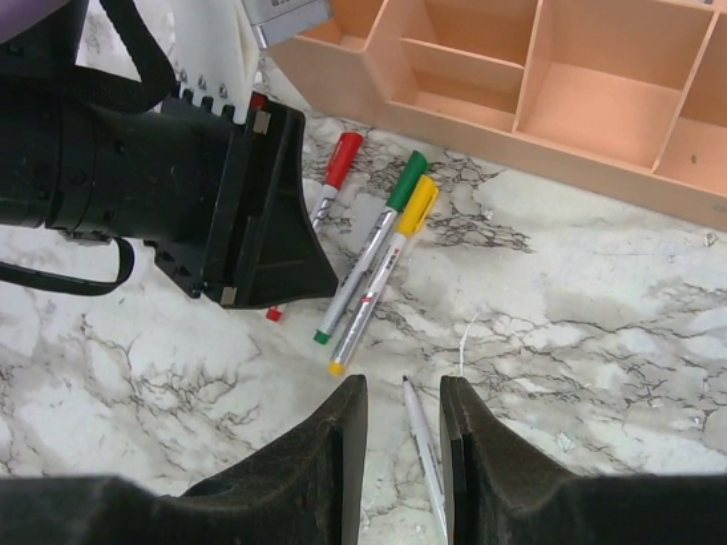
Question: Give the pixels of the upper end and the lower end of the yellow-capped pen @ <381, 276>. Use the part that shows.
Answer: <432, 178> and <331, 373>

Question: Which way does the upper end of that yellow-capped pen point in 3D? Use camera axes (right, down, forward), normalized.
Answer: (0.46, -0.88, 0.07)

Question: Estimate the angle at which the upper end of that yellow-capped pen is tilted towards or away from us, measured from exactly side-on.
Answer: 5 deg away from us

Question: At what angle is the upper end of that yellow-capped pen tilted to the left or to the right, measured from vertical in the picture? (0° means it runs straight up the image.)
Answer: 27 deg to the right

